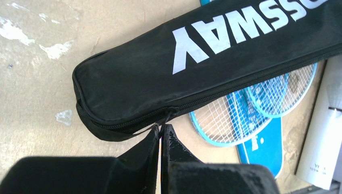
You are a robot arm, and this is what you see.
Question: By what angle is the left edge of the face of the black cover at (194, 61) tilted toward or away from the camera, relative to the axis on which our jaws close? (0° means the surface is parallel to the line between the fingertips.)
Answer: 4° toward

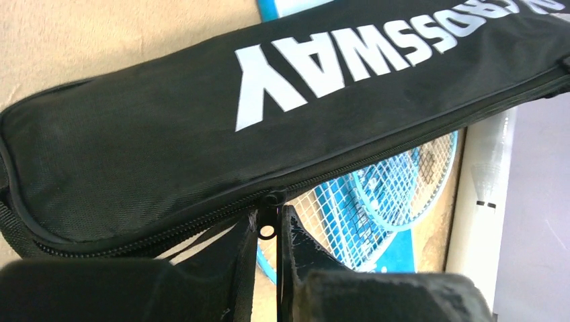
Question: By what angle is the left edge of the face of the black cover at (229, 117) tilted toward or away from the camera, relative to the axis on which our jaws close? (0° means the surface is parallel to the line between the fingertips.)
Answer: 12° toward

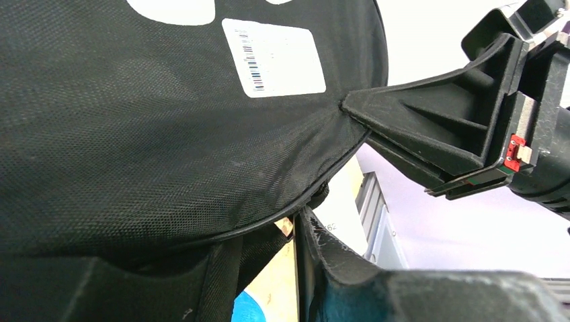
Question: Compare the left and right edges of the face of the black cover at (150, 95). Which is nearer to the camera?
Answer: left

